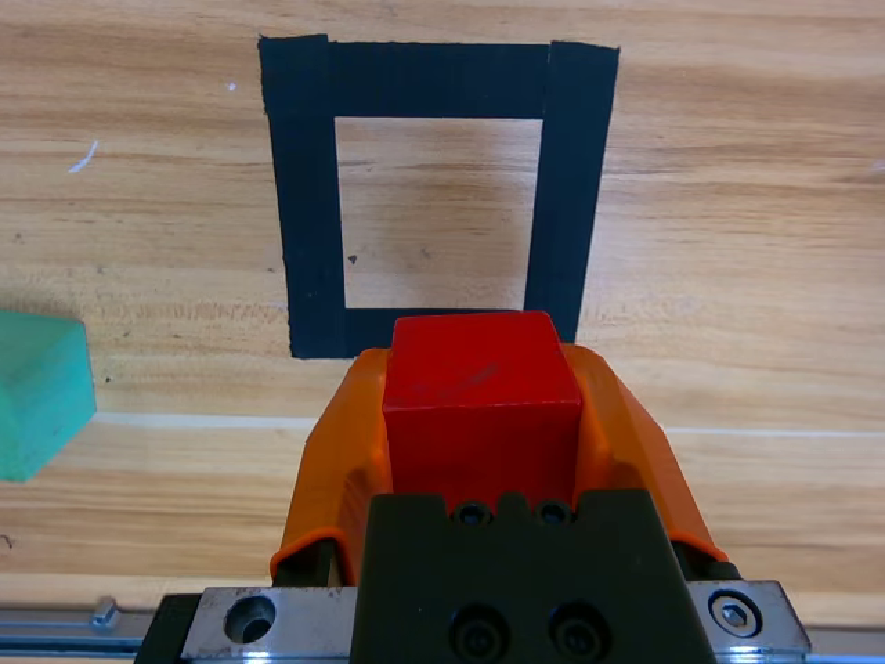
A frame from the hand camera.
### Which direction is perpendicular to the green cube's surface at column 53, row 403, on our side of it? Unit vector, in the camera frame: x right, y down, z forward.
[0.99, 0.13, 0.06]

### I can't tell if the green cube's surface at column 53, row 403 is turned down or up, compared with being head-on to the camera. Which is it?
down

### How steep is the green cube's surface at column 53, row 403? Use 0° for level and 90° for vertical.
90 deg

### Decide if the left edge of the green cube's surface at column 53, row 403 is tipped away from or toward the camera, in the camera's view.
toward

